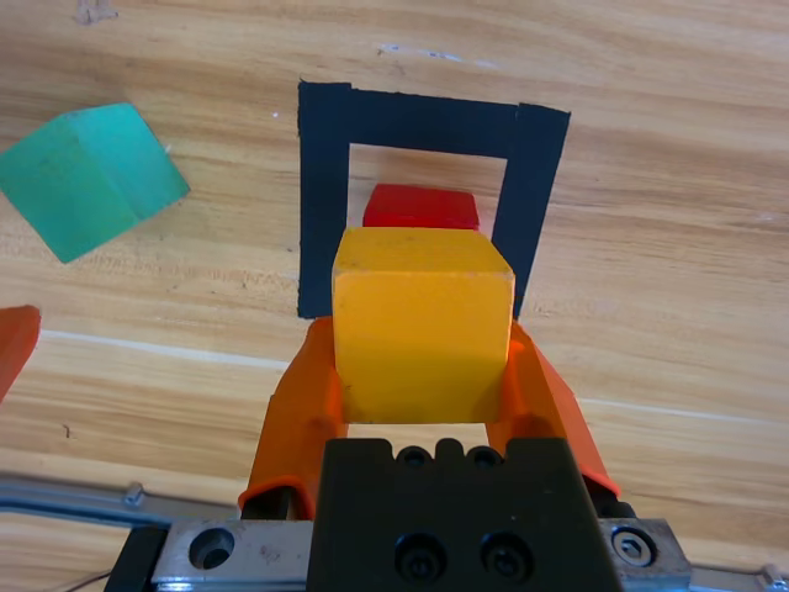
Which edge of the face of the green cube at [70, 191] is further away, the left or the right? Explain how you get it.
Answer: Normal (right, down, forward): [-0.09, 0.45, -0.89]
Result: the left edge
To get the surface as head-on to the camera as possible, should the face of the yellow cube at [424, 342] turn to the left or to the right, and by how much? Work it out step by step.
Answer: Normal (right, down, forward): [0.02, 0.34, -0.94]
Result: turn it to the left by 5 deg
